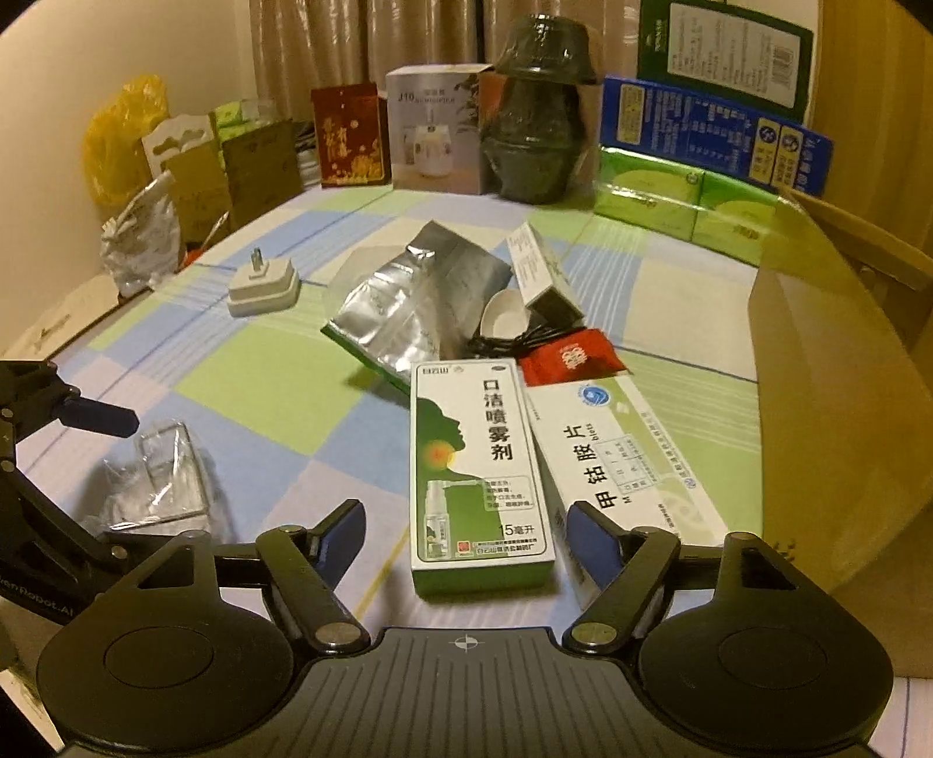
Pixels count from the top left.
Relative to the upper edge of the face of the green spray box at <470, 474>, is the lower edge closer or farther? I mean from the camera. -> Closer
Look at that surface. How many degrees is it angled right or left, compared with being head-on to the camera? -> 1° right
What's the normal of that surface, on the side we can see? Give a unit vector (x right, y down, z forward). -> (0.01, -0.71, -0.70)
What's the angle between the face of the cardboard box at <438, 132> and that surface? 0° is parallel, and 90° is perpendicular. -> 87°
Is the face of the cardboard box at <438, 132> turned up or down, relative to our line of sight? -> Down
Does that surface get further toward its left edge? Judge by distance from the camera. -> Yep
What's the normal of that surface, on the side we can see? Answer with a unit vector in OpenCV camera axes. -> (-0.32, 0.62, -0.71)
